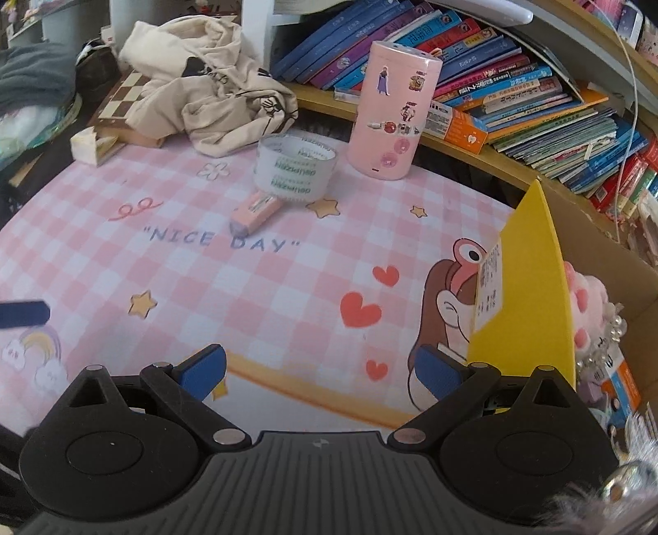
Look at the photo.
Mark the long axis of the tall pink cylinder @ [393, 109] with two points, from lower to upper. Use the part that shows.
[373, 178] and [413, 41]
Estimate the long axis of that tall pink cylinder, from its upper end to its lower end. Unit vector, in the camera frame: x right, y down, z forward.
[-0.17, 0.64, 0.75]
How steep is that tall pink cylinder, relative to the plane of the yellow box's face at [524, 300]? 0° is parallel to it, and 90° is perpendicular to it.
1°.
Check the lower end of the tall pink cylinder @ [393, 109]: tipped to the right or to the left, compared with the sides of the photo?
Left.
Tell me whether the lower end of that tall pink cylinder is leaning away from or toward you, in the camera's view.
Away.
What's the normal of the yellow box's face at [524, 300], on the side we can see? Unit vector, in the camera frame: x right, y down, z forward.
[-0.91, -0.39, 0.15]
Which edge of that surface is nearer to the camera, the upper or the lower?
Lower.
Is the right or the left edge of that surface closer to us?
Right.
